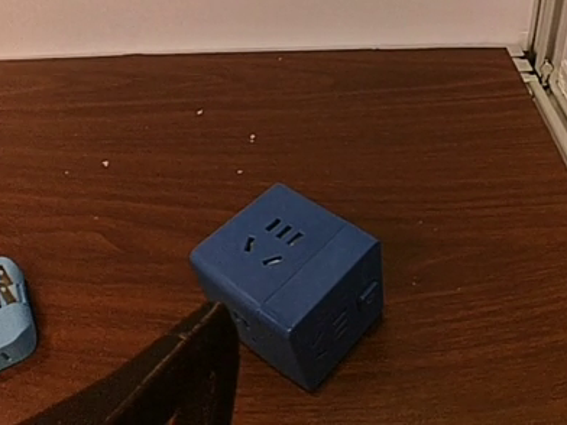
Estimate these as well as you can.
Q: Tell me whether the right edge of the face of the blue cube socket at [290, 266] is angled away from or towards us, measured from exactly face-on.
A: towards
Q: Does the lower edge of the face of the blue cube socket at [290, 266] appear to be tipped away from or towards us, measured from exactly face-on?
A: towards
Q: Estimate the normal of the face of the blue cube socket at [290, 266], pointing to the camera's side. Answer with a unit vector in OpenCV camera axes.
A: x=-0.13, y=-0.68, z=-0.72
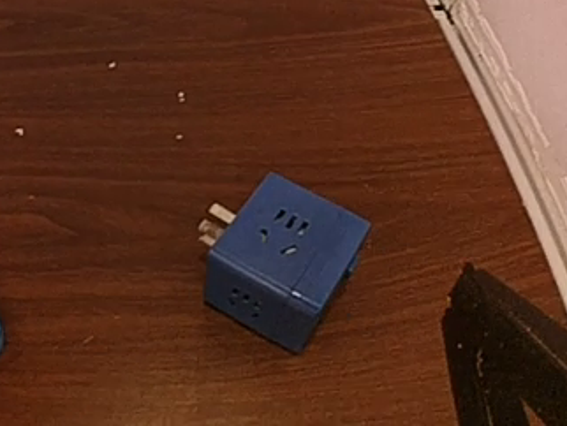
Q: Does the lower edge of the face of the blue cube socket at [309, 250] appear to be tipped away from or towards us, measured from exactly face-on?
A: towards
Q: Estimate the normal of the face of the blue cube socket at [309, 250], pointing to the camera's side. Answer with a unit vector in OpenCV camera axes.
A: x=0.12, y=-0.51, z=-0.85
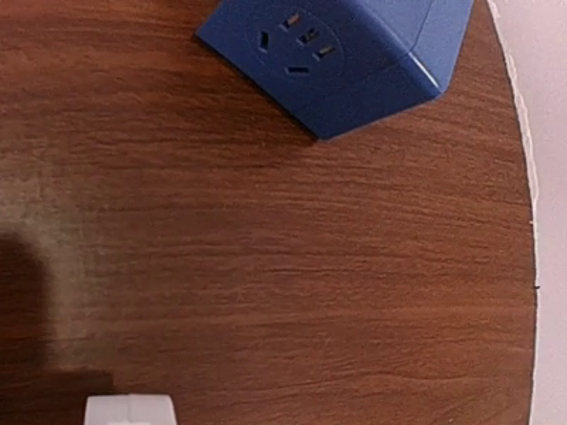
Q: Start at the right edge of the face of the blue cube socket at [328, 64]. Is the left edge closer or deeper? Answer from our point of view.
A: deeper
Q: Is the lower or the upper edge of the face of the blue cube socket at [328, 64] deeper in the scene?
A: lower
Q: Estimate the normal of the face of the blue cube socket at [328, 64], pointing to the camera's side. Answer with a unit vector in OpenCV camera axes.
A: x=-0.45, y=0.78, z=-0.43
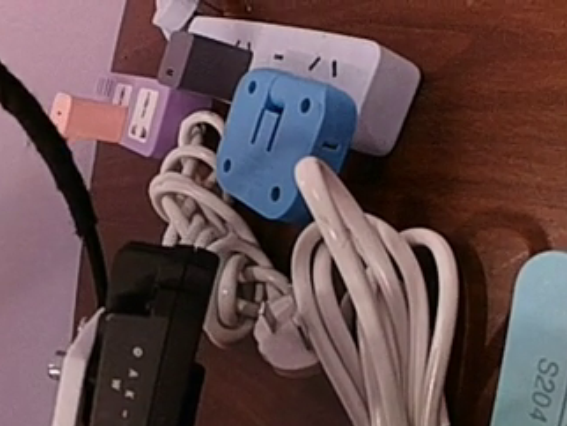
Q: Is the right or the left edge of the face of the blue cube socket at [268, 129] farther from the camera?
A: left
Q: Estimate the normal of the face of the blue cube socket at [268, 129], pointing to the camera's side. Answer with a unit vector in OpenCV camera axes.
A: x=-0.78, y=-0.13, z=-0.61
